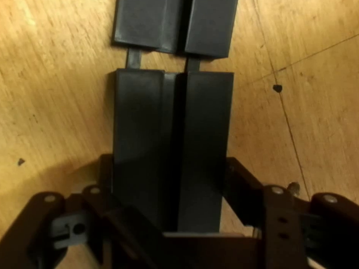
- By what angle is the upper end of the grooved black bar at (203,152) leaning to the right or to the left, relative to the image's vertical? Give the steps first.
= Ends: upper (208,71); lower (198,234)
Result: 4 degrees right
